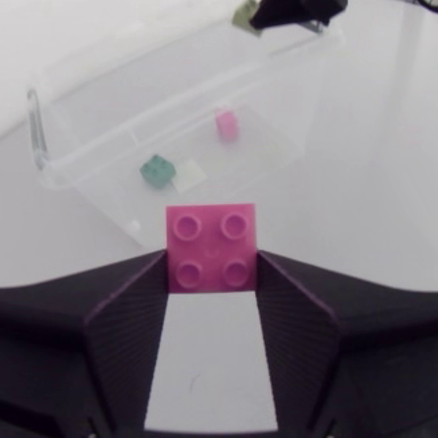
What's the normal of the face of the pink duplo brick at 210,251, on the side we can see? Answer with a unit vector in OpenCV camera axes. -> x=0.02, y=-0.05, z=-1.00
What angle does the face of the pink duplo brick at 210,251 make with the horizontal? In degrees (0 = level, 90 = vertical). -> 28 degrees
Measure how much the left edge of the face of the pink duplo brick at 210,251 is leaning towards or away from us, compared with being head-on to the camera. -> 0 degrees
